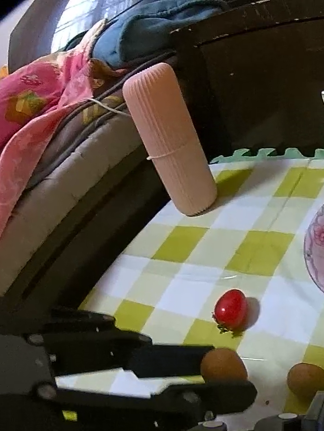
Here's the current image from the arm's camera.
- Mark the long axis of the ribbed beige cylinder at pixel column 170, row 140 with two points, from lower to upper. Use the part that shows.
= column 202, row 211 and column 143, row 70
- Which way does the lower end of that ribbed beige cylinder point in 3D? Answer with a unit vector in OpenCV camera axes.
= (0.47, 0.75, 0.47)
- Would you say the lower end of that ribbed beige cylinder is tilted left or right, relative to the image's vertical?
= right
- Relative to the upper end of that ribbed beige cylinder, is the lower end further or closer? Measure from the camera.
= further
